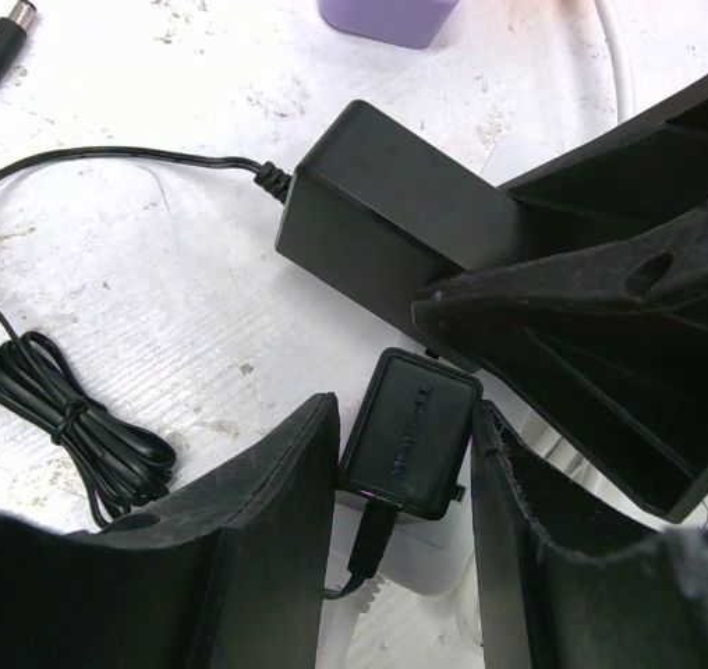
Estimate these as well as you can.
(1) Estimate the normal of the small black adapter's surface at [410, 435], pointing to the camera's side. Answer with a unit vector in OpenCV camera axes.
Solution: x=0.08, y=-0.30, z=-0.95
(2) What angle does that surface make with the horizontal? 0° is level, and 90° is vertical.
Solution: 11°
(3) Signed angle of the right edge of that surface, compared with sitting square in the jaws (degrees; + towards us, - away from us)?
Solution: -11
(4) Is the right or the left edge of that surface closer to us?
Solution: The left edge
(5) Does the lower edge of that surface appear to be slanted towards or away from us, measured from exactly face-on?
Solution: Towards us
